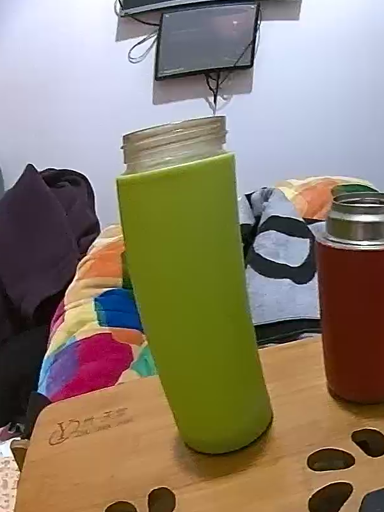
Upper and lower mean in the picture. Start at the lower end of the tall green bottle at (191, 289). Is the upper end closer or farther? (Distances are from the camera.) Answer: Closer.
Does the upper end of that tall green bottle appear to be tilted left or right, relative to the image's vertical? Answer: Left.
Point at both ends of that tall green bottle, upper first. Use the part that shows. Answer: (174, 122) and (236, 451)
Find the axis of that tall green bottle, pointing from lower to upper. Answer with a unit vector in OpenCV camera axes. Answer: [-0.19, -0.94, -0.28]
